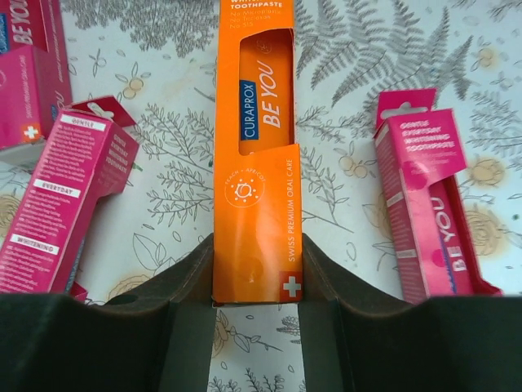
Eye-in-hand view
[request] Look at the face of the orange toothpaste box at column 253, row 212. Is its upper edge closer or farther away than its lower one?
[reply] Farther away.
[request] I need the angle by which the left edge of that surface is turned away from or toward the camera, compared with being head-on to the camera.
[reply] 4 degrees away.
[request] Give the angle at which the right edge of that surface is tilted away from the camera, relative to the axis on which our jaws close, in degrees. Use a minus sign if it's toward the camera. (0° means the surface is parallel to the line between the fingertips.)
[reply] -2
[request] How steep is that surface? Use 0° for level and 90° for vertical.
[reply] 3 degrees.
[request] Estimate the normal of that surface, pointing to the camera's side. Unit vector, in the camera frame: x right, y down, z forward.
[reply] (-0.04, -0.27, -0.96)
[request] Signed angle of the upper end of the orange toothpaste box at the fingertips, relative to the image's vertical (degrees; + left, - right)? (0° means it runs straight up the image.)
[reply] 2
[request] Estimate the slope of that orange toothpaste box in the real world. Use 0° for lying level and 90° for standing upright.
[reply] 8 degrees.
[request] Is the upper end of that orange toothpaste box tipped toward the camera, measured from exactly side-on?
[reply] No.
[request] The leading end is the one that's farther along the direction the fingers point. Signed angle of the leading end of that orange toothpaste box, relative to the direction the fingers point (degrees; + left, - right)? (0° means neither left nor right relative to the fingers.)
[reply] 2
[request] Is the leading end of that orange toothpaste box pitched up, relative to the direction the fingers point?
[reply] Yes.
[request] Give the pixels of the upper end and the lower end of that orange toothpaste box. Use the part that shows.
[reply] column 250, row 0 and column 259, row 302
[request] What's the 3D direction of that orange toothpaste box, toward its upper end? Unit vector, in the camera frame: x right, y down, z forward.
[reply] (-0.03, -0.94, 0.35)
